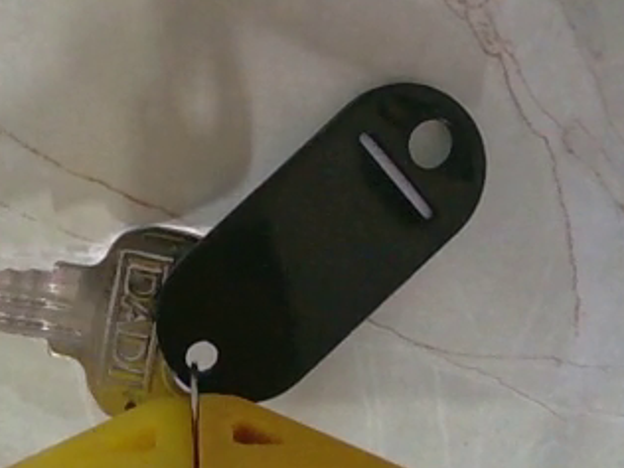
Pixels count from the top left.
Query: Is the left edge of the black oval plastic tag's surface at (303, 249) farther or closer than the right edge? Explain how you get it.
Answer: Normal (right, down, forward): (0.21, 0.37, -0.90)
Result: Closer
